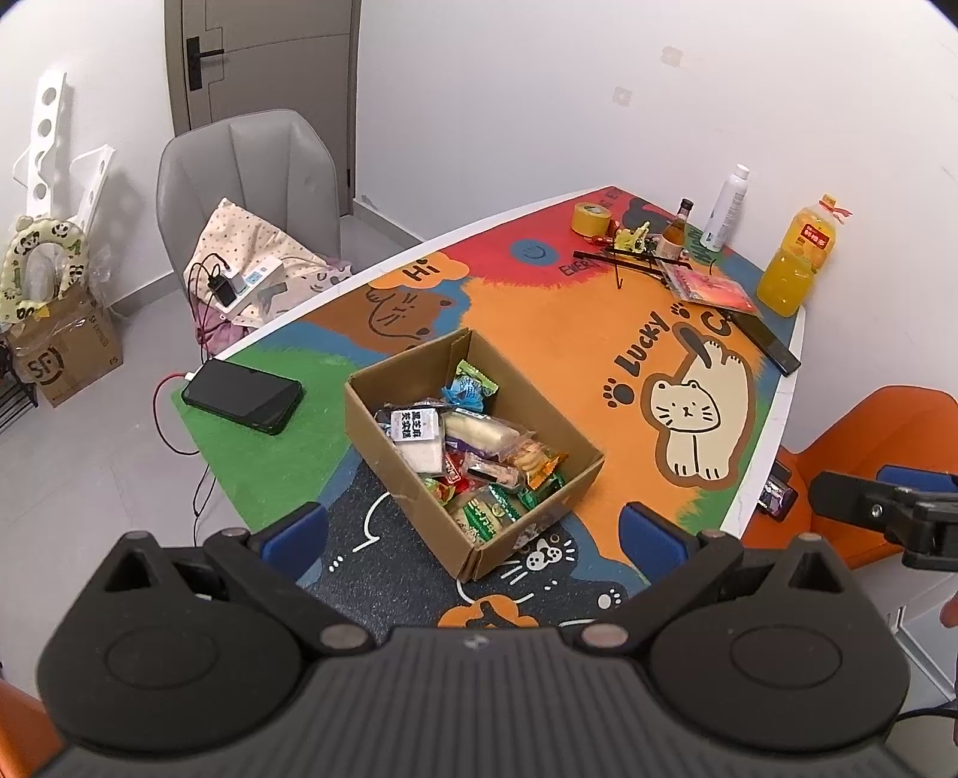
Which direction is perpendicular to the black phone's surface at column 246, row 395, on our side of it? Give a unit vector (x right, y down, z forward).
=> [0.11, -0.65, -0.75]
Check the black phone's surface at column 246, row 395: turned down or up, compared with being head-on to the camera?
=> up
